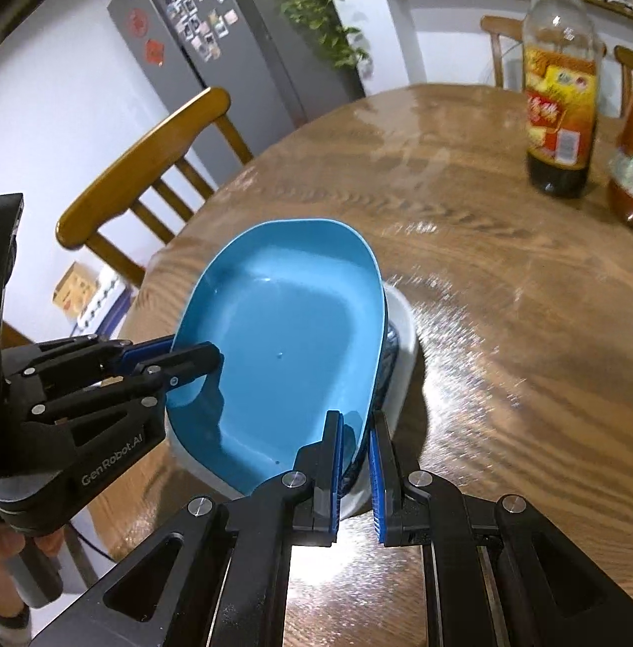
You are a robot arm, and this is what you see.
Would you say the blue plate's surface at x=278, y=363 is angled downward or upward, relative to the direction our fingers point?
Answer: Upward
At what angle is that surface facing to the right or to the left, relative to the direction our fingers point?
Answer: To the left by 18°
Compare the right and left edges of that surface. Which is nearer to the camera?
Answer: The right edge
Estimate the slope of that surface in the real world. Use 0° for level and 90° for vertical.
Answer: 9°
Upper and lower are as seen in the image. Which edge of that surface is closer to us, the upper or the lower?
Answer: The lower edge
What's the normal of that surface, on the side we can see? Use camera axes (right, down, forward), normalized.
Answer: [-0.36, -0.38, -0.85]
